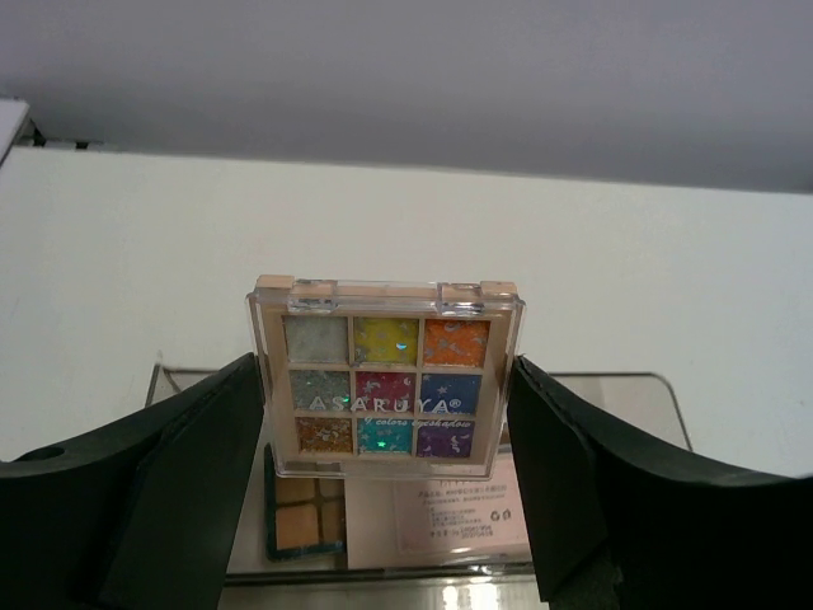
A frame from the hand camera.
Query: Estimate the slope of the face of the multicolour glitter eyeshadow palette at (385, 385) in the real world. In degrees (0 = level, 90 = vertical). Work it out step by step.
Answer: Normal (right, down, forward): (-0.02, 0.48, -0.88)
Up: (0.10, -0.53, -0.84)
Result: 61 degrees.
